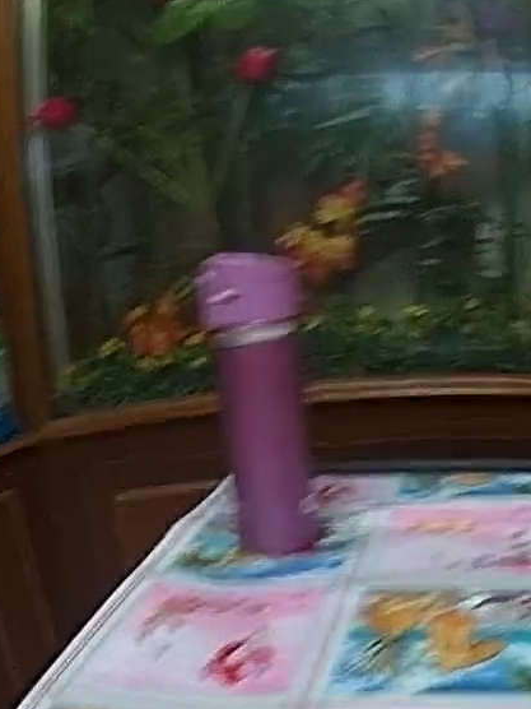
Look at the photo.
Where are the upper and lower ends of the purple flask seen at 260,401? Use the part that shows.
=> 241,250 and 283,554
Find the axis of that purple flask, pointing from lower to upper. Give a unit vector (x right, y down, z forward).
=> [-0.14, -0.98, -0.12]
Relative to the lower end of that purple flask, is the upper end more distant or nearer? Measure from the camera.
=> Nearer.
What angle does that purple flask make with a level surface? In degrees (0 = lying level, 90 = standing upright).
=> 86 degrees.
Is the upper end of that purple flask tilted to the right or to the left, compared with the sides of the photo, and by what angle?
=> Left by 8 degrees.
